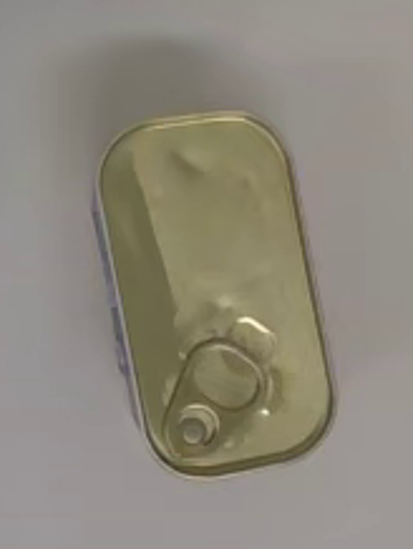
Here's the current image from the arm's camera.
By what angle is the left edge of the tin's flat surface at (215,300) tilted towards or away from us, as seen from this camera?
9 degrees towards us

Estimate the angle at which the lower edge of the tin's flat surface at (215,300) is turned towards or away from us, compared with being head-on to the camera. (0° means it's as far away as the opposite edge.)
2 degrees towards us

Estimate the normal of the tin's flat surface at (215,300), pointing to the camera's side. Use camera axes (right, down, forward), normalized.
(0.15, -0.06, -0.99)

